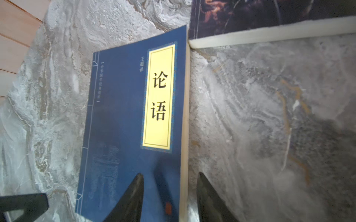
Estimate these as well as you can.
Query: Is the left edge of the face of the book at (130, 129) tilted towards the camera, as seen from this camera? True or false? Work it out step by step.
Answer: Normal (right, down, forward): (-0.39, -0.13, -0.91)
Result: False
